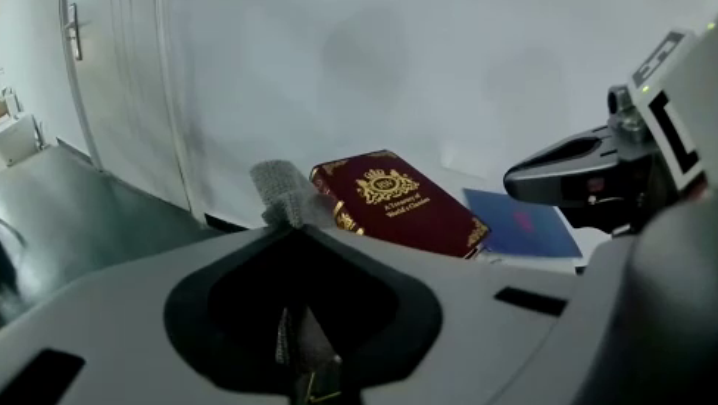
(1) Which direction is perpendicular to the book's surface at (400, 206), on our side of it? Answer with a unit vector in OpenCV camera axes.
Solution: x=0.18, y=-0.70, z=-0.69
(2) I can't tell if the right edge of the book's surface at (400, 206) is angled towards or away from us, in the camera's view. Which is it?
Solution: Away.
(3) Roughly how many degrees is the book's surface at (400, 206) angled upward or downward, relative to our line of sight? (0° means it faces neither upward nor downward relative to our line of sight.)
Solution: Up by 47°.
